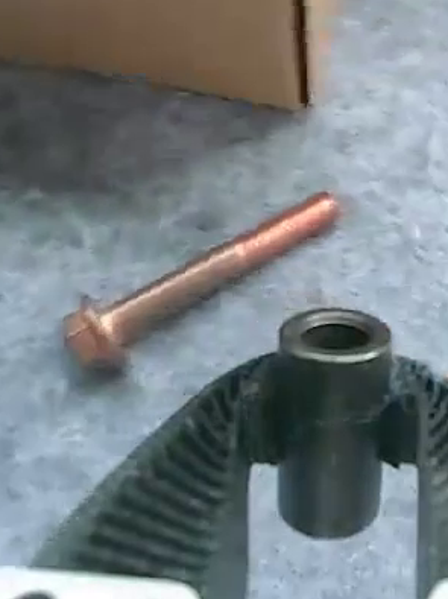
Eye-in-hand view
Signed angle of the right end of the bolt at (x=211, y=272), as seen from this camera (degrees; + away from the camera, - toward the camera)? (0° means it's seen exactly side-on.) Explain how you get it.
Ends: right (x=337, y=200); left (x=70, y=353)
Axis, left to right (right, down, forward): [0.86, -0.51, -0.02]
Result: -1
